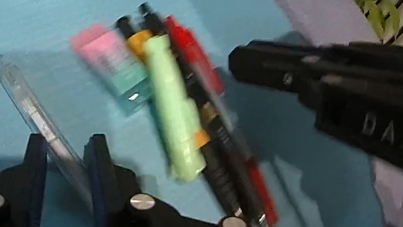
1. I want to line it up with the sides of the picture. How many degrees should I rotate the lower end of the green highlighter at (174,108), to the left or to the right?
Turn it 15 degrees left
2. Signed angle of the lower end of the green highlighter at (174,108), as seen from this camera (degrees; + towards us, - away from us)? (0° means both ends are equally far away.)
4
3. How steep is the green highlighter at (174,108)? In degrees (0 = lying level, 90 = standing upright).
11 degrees
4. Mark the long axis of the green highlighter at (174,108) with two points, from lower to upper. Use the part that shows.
(192,180) and (152,36)
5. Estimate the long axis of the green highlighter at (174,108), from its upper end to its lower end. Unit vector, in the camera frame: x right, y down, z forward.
[0.29, 0.96, -0.03]
